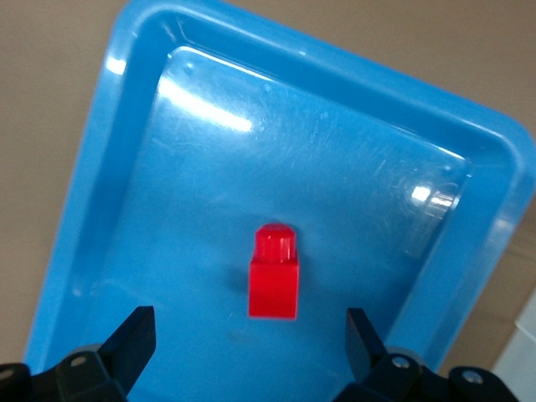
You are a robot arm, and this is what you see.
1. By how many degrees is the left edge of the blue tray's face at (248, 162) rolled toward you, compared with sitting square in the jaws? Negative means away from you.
-2
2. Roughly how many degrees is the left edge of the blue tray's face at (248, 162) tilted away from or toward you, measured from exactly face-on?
away by 6 degrees
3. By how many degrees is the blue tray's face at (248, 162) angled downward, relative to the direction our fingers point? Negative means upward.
6
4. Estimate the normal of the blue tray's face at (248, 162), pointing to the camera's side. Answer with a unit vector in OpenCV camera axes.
x=-0.04, y=0.18, z=-0.98
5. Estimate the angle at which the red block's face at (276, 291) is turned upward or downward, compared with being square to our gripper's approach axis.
down by 4 degrees
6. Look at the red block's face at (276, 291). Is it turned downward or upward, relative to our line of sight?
down
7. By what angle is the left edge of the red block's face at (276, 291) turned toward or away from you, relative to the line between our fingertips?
away by 1 degree
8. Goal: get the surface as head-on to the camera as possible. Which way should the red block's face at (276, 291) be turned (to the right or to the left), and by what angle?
0 degrees
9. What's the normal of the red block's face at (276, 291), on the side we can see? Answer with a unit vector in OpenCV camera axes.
x=-0.03, y=0.14, z=-0.99
